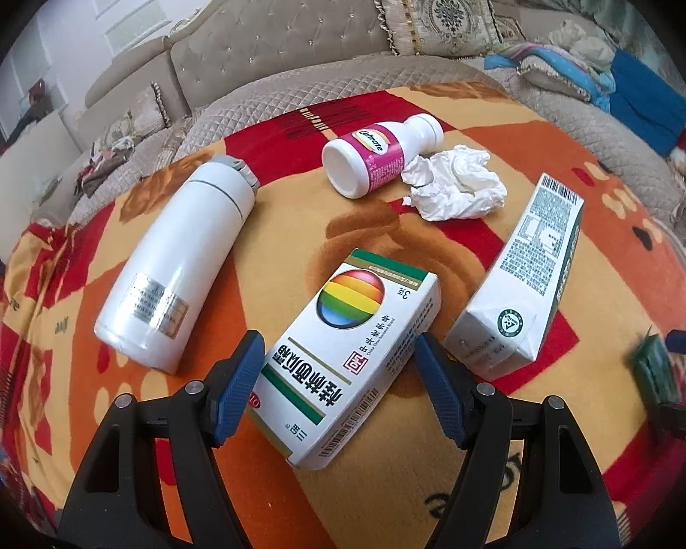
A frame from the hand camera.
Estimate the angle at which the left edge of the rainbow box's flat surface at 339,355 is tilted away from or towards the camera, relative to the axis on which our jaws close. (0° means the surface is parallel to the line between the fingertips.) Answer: away from the camera by 18°
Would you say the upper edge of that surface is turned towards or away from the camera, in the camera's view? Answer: away from the camera
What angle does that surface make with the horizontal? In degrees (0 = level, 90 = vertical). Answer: 7°
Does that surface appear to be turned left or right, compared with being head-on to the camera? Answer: left
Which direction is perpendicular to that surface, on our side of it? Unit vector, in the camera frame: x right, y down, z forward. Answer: x=-0.28, y=-0.56, z=-0.78
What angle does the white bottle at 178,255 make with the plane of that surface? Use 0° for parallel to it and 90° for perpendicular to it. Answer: 1°
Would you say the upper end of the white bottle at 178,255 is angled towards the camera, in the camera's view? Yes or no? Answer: no
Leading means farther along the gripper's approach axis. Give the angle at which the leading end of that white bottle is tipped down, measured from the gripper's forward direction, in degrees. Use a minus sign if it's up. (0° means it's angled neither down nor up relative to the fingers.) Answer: -43
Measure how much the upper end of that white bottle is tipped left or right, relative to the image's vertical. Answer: right by 28°
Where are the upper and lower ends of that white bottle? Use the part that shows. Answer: 241,160 and 132,359
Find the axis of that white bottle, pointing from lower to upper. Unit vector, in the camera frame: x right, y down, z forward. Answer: x=0.19, y=-0.84, z=0.51
